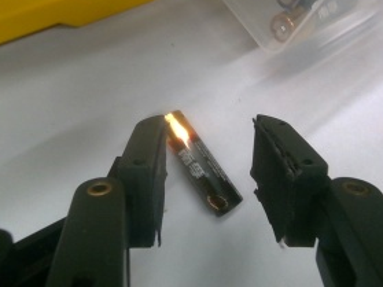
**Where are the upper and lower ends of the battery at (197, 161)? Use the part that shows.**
(168, 113) and (228, 211)

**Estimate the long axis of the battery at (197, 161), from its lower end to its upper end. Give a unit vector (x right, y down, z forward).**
(-0.52, -0.84, 0.17)

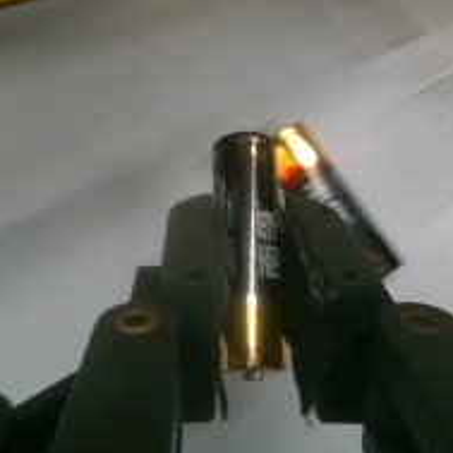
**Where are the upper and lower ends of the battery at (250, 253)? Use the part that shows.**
(244, 132) and (256, 379)

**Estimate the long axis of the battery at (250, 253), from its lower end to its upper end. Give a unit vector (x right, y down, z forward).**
(-0.04, -0.99, 0.16)

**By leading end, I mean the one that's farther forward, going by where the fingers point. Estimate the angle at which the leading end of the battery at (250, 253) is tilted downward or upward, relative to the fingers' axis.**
61° upward.

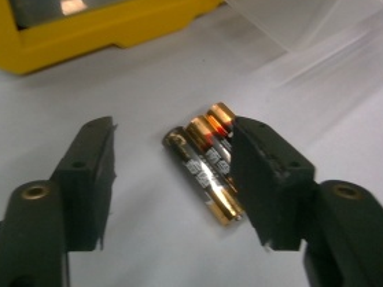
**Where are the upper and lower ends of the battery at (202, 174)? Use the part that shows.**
(171, 130) and (236, 221)

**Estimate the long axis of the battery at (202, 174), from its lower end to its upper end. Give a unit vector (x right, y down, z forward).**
(-0.55, -0.76, 0.34)

